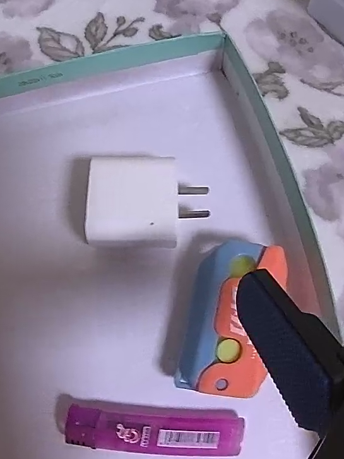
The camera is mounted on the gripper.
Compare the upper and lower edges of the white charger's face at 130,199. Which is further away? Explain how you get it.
Normal (right, down, forward): [0.05, -0.29, -0.96]
Result: upper
